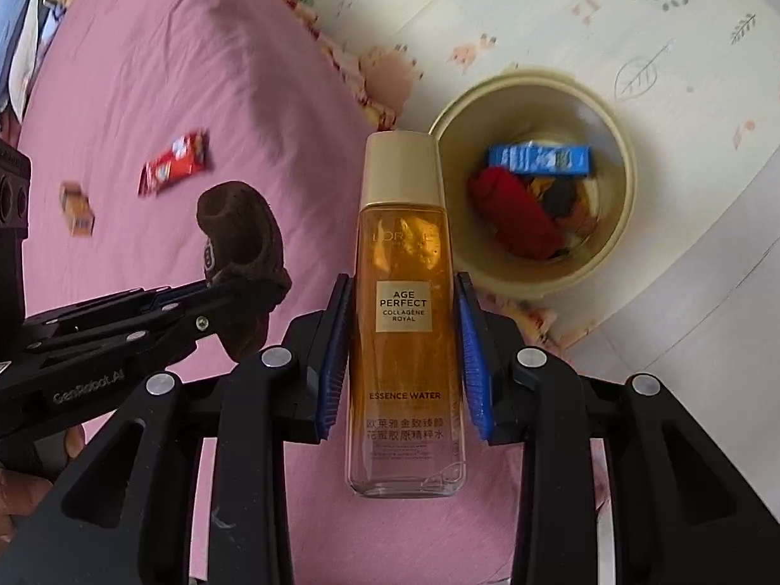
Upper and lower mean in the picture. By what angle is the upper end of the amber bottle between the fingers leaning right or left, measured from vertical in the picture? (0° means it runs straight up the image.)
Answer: 1 deg left
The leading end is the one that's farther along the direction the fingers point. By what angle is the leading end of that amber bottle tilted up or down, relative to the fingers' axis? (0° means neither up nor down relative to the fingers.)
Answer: 41 deg up
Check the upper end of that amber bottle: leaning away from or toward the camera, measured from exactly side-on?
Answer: away
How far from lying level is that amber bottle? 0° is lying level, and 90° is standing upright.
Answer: 25 deg
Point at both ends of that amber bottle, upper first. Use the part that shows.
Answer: column 402, row 131 and column 407, row 497
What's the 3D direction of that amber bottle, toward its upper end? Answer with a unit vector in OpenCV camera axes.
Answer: x=0.00, y=-0.95, z=0.32
